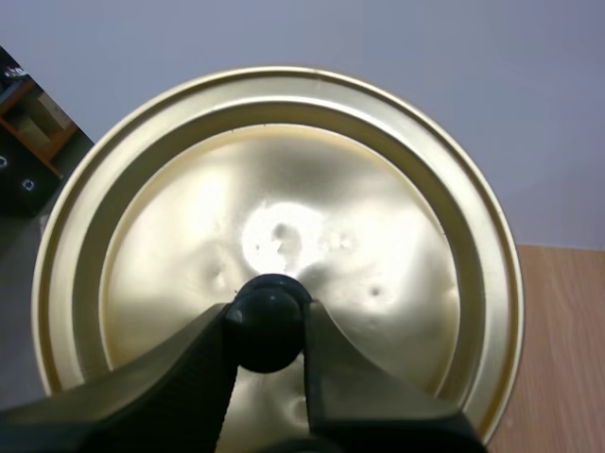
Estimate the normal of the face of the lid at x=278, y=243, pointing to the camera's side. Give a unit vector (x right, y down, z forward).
[-0.03, -0.12, -0.99]
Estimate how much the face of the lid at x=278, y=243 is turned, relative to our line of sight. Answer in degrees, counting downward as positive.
-4
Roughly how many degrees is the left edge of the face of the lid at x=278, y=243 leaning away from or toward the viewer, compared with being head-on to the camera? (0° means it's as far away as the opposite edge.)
Away by 5 deg.
